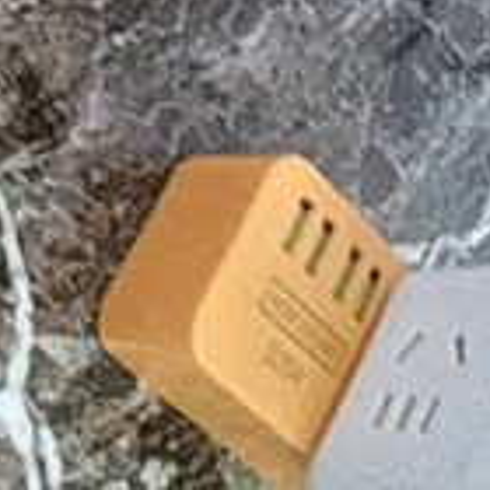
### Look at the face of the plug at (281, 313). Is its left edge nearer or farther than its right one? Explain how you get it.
Normal (right, down, forward): x=0.70, y=0.06, z=-0.71
Result: nearer

